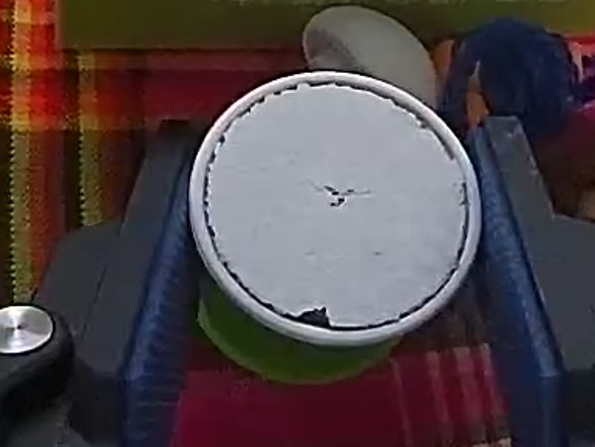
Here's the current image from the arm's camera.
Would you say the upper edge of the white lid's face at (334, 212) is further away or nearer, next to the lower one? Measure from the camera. further away
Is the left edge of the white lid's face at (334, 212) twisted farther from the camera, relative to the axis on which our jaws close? no
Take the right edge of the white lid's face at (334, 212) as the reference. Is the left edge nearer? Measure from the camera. yes
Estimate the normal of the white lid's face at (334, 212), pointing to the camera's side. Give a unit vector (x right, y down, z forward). x=0.15, y=-0.34, z=-0.93
